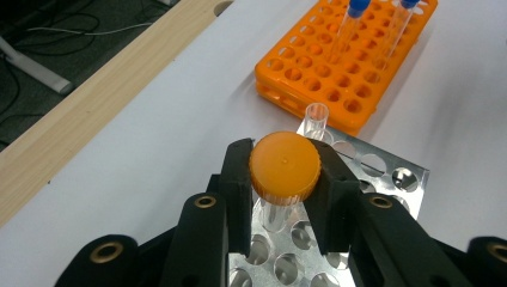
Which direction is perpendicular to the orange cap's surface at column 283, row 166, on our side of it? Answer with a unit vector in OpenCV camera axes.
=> [0.05, -0.46, -0.89]
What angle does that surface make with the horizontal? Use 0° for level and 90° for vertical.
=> 3°.
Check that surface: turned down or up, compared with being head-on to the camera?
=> Up.
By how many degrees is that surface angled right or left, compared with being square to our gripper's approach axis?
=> 4° right.
